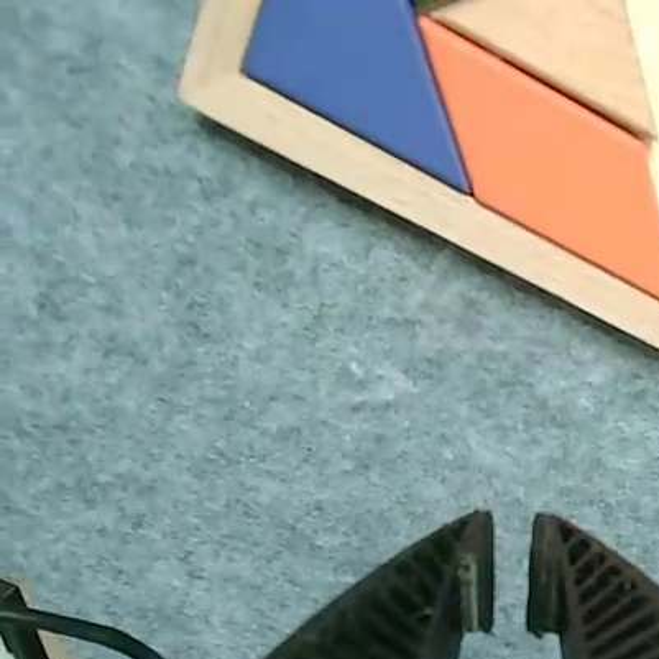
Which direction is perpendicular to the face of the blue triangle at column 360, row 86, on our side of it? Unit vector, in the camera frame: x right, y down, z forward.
(-0.28, 0.33, -0.90)
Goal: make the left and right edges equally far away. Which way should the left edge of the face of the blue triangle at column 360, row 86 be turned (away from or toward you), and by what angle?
turn it 14° toward me
